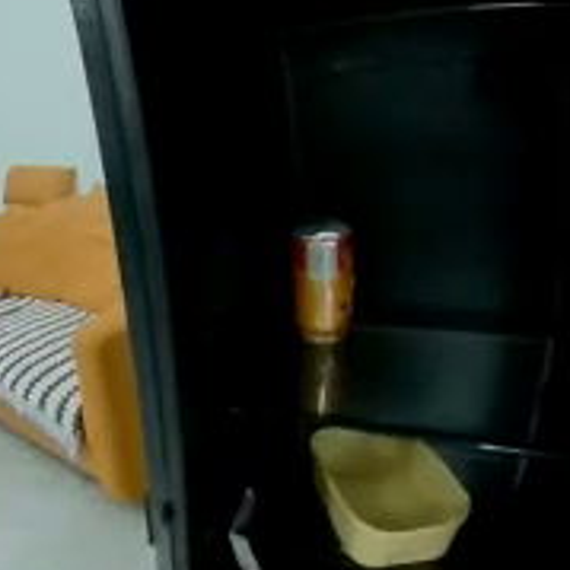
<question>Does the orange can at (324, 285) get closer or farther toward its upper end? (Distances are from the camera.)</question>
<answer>Closer.</answer>
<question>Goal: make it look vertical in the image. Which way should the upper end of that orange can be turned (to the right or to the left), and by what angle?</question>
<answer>0 degrees.</answer>
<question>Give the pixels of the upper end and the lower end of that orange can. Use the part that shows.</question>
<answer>(322, 224) and (323, 345)</answer>
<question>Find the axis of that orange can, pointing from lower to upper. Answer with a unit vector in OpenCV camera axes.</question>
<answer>[-0.03, -0.95, -0.31]</answer>
